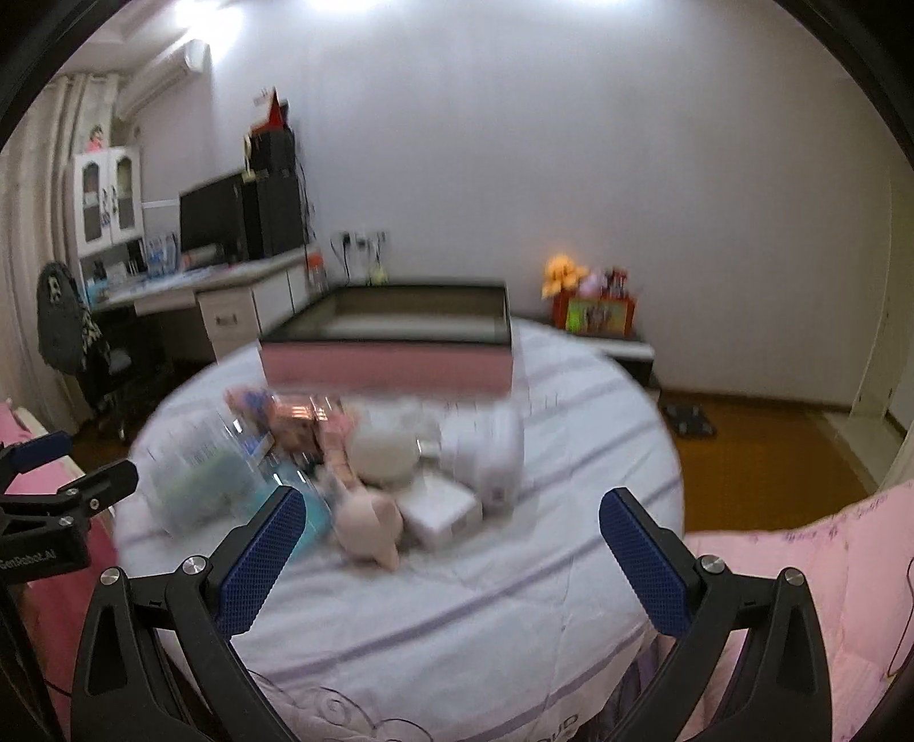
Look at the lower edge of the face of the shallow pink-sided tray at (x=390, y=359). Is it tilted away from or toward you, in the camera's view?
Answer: Away from me
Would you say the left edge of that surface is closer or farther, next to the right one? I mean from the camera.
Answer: Farther
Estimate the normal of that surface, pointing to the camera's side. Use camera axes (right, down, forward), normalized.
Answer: [-0.11, 0.41, -0.91]
